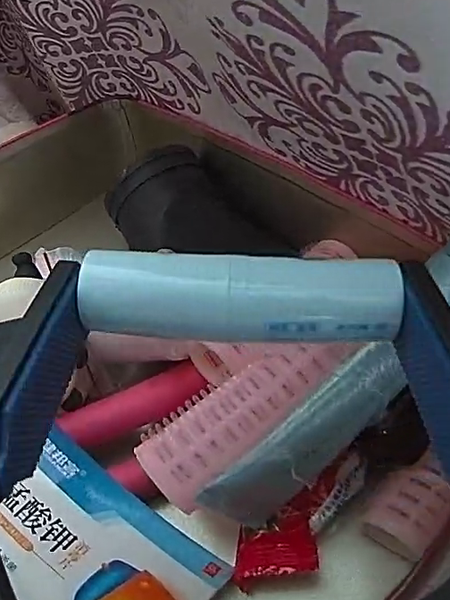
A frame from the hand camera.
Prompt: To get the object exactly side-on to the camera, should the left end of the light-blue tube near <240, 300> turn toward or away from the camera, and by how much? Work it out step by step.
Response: Ends: left <77, 288>; right <402, 302>
Axis, right to left (right, down, forward): (-1.00, -0.05, 0.07)
Result: turn it 3 deg toward the camera

